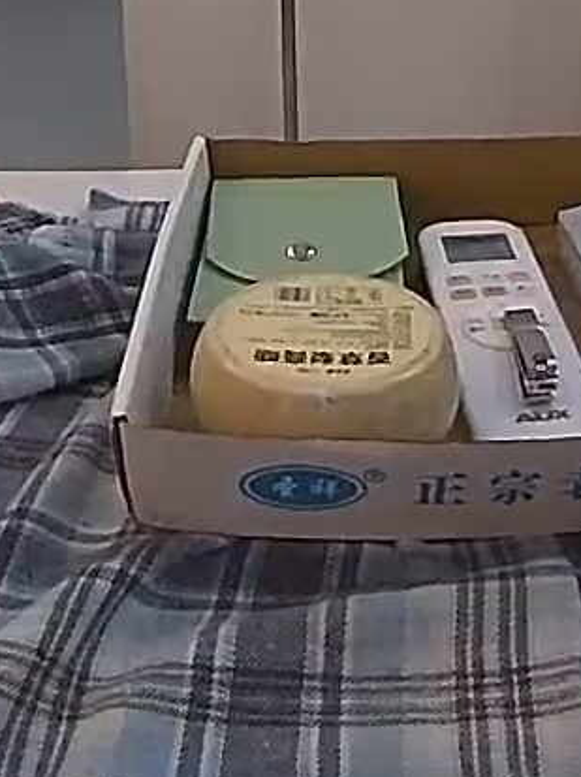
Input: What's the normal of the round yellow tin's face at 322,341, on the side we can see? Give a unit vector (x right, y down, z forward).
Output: [0.00, -0.80, -0.60]
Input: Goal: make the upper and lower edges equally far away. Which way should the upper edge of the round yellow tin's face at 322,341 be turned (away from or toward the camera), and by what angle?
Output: Turn it toward the camera by 56 deg.
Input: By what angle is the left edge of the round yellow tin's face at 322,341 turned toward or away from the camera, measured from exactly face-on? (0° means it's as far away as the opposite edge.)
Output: Toward the camera by 1 deg.
